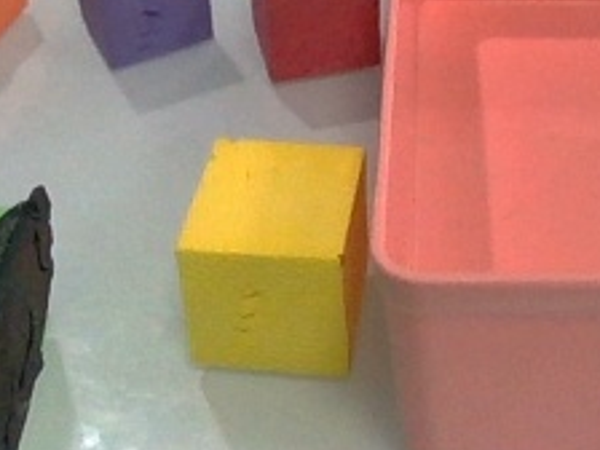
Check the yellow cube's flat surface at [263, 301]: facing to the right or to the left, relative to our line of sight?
left
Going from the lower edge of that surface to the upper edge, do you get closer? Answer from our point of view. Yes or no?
yes
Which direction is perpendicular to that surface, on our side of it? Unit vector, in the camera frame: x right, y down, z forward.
(-0.16, 0.71, -0.69)
